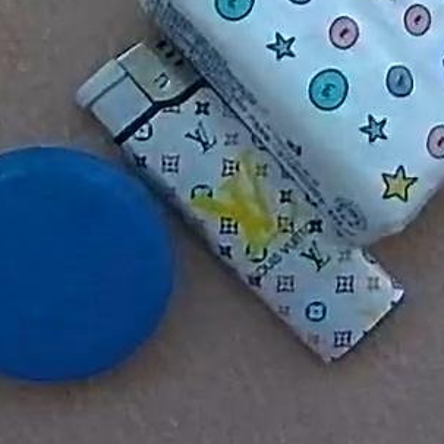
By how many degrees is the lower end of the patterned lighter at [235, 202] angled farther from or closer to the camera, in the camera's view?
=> Farther from the camera by 4 degrees
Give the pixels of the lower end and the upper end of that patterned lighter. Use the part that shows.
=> [362, 340] and [111, 57]
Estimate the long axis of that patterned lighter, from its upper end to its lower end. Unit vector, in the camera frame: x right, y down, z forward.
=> [0.64, 0.76, 0.08]
